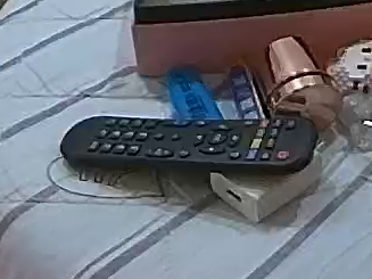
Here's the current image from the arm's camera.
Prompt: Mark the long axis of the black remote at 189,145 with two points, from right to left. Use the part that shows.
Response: 316,142 and 61,139

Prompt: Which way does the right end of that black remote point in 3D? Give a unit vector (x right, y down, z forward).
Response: [0.94, 0.02, -0.34]

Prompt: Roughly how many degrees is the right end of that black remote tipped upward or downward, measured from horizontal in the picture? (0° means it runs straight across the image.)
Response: 1 deg downward

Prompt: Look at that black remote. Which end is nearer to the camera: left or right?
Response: the right end

